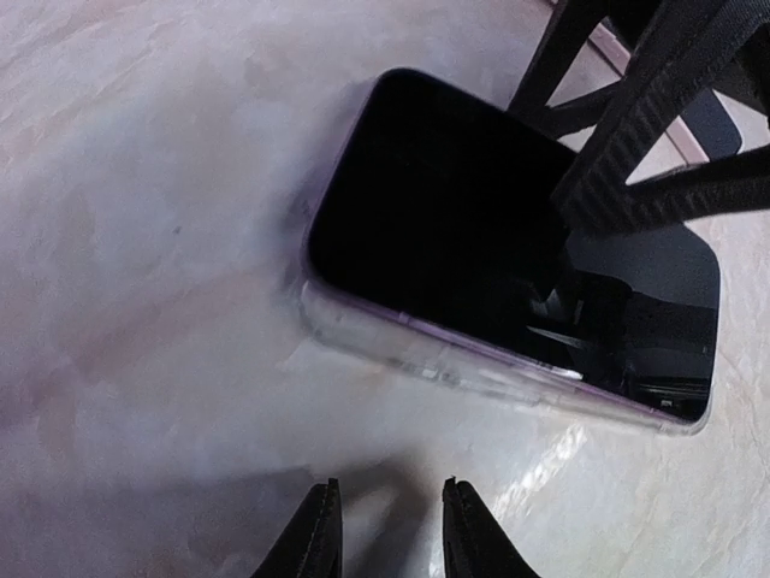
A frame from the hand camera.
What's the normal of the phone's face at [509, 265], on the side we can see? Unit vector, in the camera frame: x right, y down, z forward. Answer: (0.26, -0.20, -0.95)
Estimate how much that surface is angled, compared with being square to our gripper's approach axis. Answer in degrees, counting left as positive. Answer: -19
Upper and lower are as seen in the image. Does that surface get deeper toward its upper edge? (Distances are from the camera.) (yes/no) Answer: yes
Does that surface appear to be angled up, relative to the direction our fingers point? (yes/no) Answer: yes
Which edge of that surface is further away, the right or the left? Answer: right
